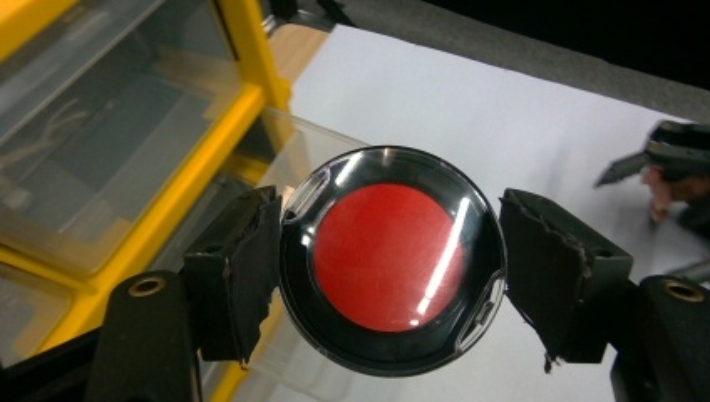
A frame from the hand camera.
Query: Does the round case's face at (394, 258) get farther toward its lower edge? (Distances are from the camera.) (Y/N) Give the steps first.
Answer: Normal (right, down, forward): [0.00, -0.32, -0.95]
Result: N
